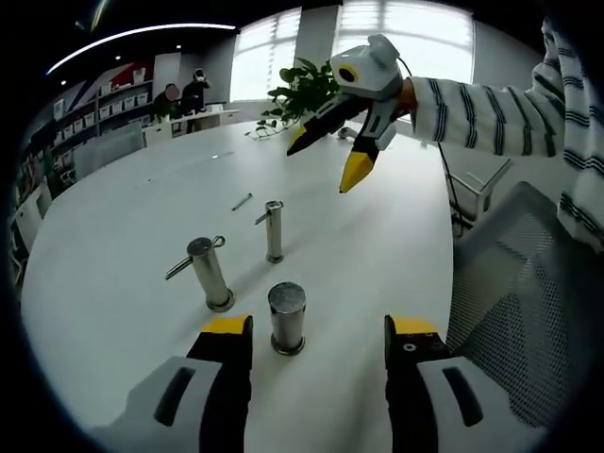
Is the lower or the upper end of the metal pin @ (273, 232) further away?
Lower
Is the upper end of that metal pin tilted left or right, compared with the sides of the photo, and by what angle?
Left by 3 deg
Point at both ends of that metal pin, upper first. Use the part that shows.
(272, 201) and (275, 262)
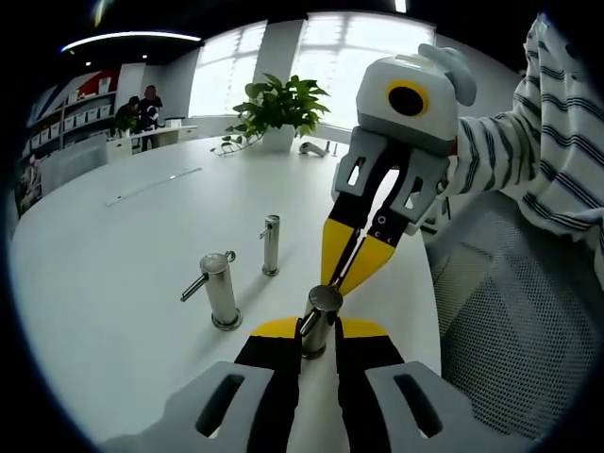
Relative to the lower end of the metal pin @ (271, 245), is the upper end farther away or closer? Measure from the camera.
Closer
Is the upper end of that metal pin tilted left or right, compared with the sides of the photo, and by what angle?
Right by 2 deg
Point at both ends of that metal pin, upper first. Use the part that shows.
(272, 215) and (270, 276)
